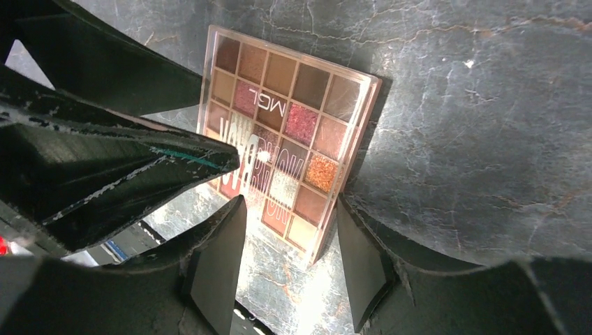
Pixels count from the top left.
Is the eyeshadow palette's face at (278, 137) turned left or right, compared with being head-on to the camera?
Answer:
left
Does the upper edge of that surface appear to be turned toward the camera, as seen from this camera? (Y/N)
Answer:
Y
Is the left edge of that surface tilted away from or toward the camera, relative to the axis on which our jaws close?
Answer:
away
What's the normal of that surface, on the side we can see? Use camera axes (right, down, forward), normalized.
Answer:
(-0.56, 0.20, -0.81)
